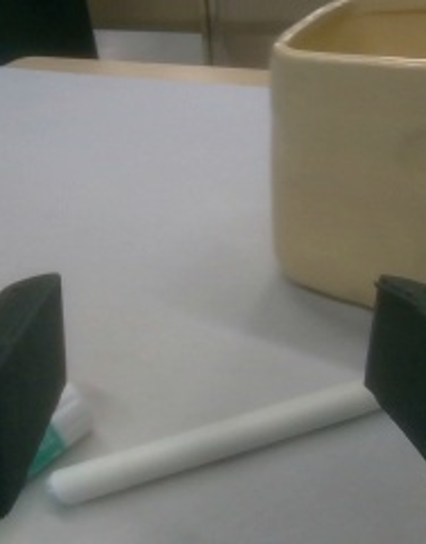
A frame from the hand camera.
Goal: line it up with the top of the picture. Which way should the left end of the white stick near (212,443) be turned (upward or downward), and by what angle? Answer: turn it up by 17 deg
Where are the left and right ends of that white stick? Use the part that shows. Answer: (48,494) and (373,392)
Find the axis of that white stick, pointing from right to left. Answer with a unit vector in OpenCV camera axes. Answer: [-0.94, 0.25, -0.21]
